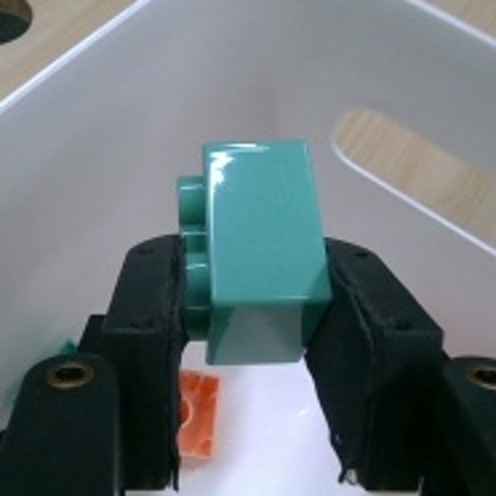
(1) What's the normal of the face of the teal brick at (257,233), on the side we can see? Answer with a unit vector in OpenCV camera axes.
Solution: x=0.11, y=-0.41, z=-0.90
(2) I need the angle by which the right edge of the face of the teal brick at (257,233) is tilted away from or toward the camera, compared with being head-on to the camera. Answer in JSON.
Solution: {"direction": "away", "degrees": 8}
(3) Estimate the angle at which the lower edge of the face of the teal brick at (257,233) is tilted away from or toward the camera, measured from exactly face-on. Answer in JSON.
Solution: {"direction": "toward", "degrees": 26}
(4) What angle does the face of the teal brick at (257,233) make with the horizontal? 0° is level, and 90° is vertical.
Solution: 8°
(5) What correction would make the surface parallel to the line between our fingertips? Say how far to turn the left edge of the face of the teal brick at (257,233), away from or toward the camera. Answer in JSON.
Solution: {"turn": "away", "degrees": 2}
